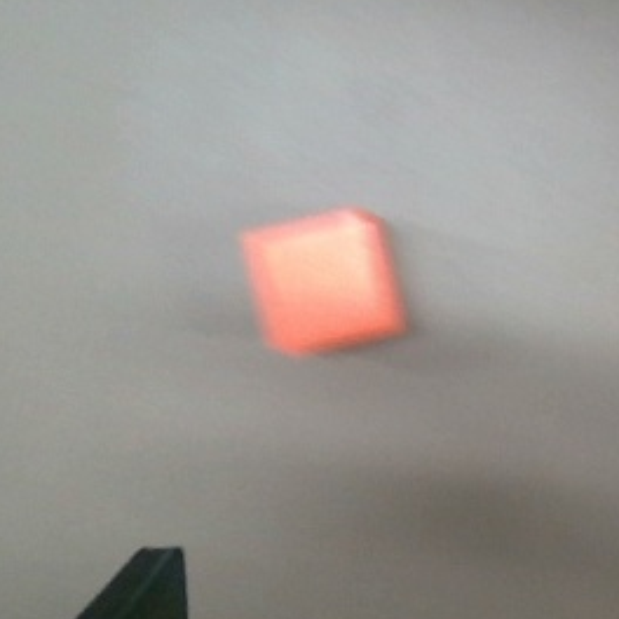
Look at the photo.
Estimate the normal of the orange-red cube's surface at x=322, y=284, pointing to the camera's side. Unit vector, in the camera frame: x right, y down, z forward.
(-0.12, 0.09, -0.99)

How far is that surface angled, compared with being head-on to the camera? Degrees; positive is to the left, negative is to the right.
6

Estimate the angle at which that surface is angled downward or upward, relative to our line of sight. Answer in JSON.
{"direction": "down", "degrees": 4}

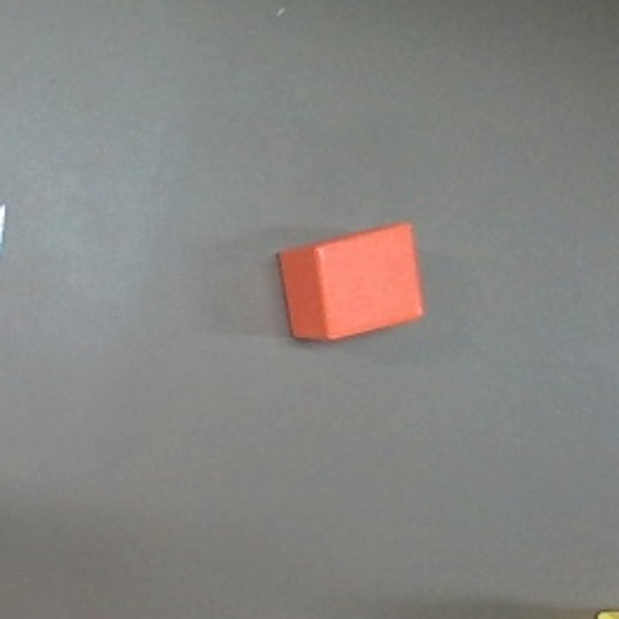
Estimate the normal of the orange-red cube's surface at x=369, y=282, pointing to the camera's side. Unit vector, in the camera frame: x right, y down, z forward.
(0.41, 0.03, -0.91)

